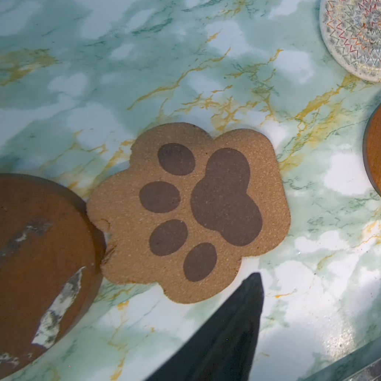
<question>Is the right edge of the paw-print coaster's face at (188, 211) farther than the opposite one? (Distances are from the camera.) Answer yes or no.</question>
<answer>No</answer>
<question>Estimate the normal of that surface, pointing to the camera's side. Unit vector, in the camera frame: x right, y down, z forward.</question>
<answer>x=-0.30, y=0.06, z=-0.95</answer>
